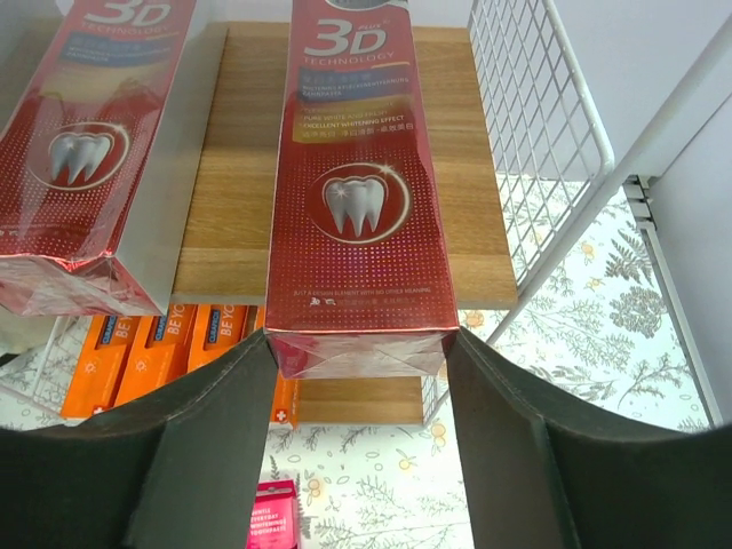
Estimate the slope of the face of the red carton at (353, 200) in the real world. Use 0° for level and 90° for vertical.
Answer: 3 degrees
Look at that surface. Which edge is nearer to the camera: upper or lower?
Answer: lower
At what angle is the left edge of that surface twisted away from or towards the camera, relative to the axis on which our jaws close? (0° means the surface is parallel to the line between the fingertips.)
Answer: 0 degrees
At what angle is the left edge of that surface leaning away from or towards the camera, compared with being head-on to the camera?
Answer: 2 degrees away
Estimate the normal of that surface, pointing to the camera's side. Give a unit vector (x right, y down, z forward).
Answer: [-0.01, -0.50, -0.87]
